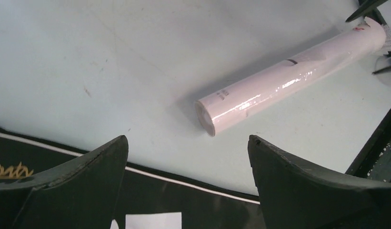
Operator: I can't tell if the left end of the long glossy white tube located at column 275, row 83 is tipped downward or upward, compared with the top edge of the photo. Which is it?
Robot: Down
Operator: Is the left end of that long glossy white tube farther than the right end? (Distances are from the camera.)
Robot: No
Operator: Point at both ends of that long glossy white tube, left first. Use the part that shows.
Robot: column 199, row 121 and column 383, row 29
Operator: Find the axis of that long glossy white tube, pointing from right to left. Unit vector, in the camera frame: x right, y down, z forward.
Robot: [-0.87, 0.43, -0.23]
